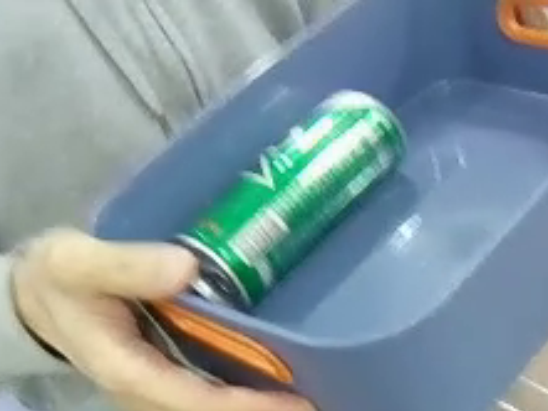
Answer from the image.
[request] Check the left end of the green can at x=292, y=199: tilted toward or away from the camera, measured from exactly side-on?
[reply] Toward the camera
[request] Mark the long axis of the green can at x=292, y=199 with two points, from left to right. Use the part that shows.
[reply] x=199, y=292 and x=388, y=110
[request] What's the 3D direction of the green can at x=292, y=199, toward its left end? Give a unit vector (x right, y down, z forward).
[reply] [-0.65, 0.65, -0.39]
